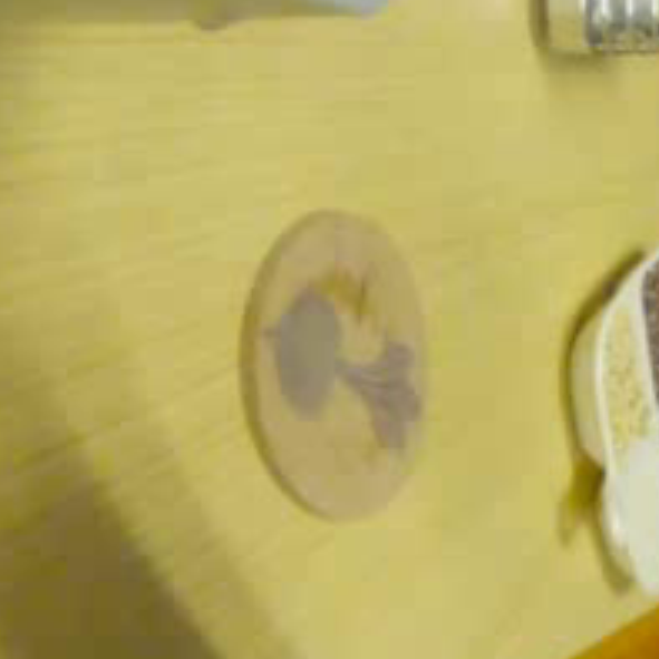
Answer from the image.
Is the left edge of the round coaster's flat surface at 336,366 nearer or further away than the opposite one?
nearer
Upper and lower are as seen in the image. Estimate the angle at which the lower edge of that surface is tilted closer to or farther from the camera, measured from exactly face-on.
4° farther
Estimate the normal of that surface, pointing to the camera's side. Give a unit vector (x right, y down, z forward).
(0.81, 0.03, -0.58)
